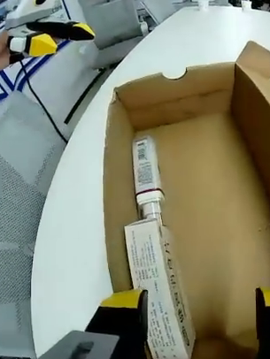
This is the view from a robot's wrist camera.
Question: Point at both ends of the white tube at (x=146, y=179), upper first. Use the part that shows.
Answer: (x=143, y=137) and (x=151, y=221)

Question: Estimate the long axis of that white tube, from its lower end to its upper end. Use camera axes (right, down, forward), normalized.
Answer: [-0.06, -0.87, 0.49]

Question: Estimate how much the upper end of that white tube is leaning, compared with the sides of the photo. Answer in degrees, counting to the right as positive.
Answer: -5

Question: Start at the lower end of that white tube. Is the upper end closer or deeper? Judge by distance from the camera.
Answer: deeper

